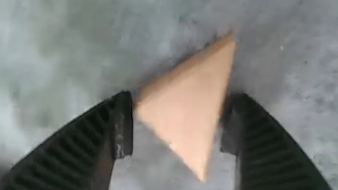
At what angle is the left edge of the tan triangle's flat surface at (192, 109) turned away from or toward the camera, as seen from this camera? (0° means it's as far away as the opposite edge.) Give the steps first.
Normal (right, down, forward): (-0.06, 0.48, -0.87)
Result: 1° away from the camera
